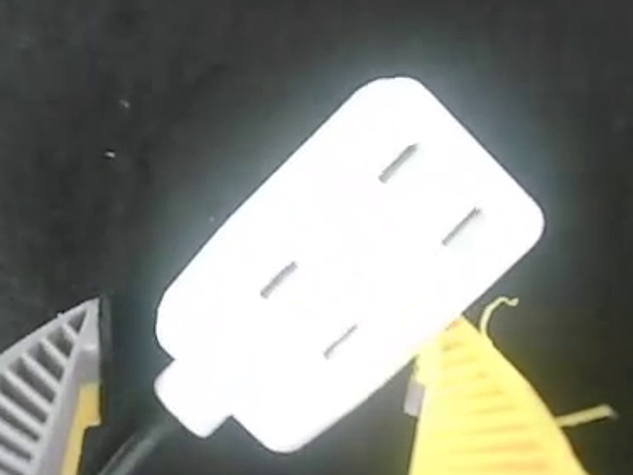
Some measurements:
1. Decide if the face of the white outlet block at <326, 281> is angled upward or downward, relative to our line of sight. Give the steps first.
Normal (right, down, forward): x=0.04, y=0.26, z=-0.97
Result: Down.
